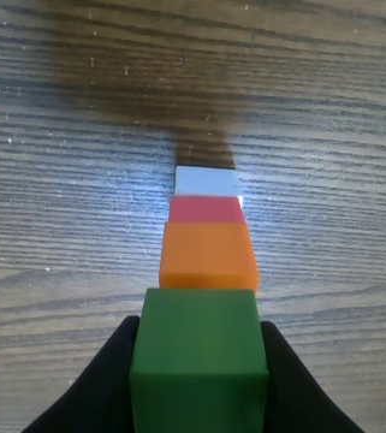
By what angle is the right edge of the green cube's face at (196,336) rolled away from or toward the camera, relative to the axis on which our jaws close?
4 degrees away
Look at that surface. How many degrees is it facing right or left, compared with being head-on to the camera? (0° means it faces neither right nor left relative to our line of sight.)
2 degrees right
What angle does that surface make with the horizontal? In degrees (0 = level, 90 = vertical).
88 degrees
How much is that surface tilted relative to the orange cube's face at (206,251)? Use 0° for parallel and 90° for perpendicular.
1 degree
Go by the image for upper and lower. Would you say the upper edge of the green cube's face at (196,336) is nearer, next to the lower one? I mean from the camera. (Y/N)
N
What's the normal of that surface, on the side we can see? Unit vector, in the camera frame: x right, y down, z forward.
[0.02, -0.86, -0.51]
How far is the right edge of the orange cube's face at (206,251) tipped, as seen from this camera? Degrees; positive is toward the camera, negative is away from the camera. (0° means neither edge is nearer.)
-2
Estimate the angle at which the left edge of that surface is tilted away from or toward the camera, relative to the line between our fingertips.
3 degrees toward
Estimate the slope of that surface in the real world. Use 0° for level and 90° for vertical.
86 degrees
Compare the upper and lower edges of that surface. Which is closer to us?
lower
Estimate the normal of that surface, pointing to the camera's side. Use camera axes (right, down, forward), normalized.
[0.01, -0.85, -0.53]
